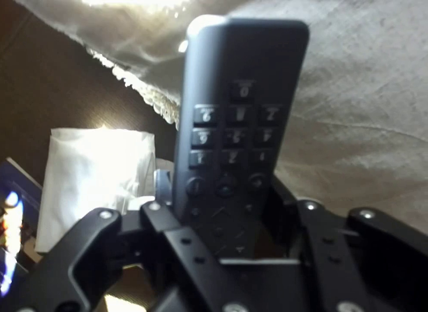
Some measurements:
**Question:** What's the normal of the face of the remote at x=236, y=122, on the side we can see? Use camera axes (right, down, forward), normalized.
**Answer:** (0.22, 0.46, -0.86)

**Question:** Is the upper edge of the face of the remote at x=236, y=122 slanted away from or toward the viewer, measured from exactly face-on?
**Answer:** toward the viewer

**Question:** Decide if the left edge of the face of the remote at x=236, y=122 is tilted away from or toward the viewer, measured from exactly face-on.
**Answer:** toward the viewer

